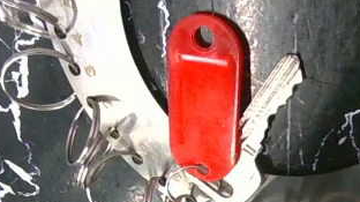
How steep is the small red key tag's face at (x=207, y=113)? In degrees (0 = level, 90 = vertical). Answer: 4 degrees
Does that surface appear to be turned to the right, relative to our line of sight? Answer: no
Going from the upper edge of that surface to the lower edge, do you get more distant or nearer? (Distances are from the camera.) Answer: more distant
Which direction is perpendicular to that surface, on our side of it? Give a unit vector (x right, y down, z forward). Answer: x=-0.45, y=0.32, z=-0.83
